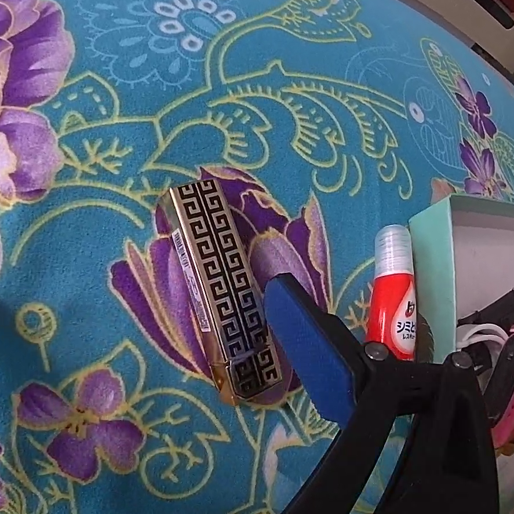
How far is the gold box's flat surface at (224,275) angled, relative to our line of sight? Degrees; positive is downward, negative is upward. -8
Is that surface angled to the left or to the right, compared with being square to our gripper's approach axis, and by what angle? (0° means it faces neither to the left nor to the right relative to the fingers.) right by 5 degrees
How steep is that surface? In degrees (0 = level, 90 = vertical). 2 degrees
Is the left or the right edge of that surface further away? right
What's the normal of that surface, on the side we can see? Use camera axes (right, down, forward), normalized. x=0.45, y=-0.19, z=-0.87
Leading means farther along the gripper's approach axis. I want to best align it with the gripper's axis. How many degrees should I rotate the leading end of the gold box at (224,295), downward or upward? turn it down by 52 degrees
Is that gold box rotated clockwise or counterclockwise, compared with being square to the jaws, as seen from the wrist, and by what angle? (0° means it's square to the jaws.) CCW by 18 degrees
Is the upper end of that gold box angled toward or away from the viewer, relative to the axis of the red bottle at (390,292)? toward
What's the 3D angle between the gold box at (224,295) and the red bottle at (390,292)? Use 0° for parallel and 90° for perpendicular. 37 degrees
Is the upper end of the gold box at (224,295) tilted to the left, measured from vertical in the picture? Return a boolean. true
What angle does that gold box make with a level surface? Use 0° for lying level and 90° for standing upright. 2 degrees
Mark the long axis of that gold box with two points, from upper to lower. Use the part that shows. (187,181) and (255,409)
